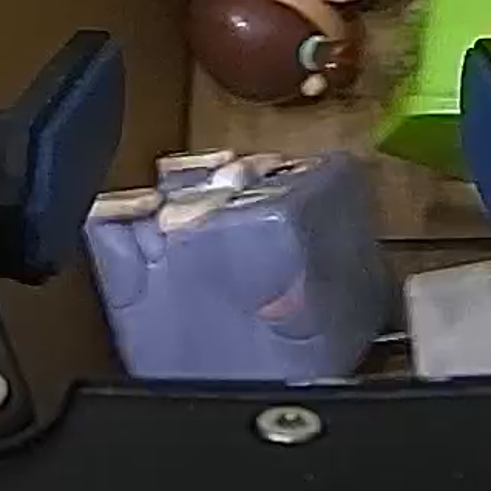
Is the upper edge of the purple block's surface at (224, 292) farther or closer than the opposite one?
Closer

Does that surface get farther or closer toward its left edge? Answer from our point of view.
Farther

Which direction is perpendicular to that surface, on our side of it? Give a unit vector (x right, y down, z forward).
x=-0.35, y=0.28, z=-0.89

